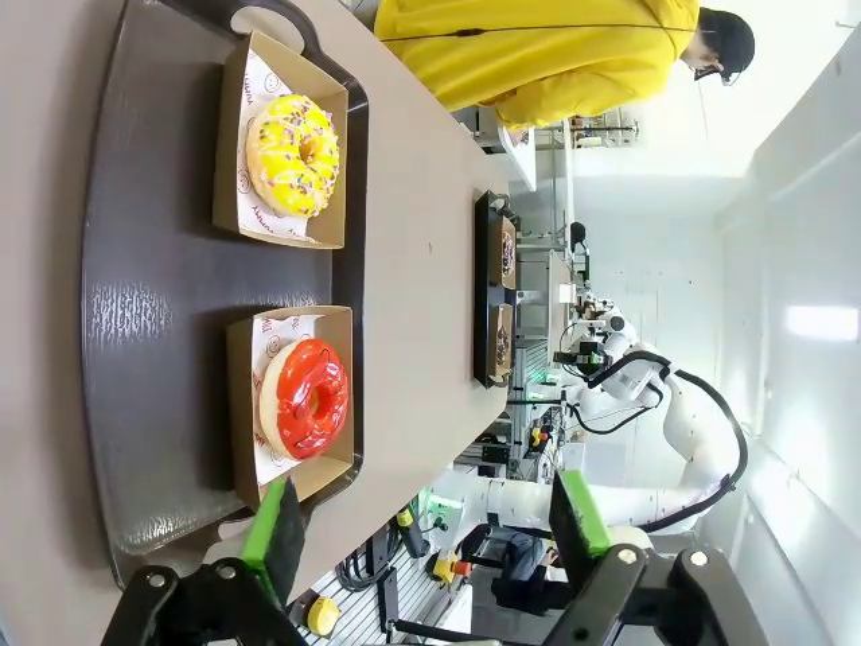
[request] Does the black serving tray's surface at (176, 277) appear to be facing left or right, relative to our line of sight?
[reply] Right
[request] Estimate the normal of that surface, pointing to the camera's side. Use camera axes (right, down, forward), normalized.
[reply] x=0.93, y=0.01, z=-0.37
